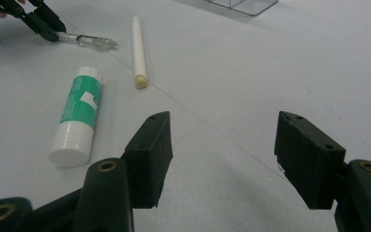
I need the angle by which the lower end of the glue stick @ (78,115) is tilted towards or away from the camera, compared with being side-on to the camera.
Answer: 40 degrees towards.
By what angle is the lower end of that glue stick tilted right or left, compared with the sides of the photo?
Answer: 15 degrees left.
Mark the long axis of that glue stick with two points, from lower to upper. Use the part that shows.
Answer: (64,166) and (92,67)
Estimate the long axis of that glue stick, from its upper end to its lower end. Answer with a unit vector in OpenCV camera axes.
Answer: x=0.11, y=0.76, z=-0.64
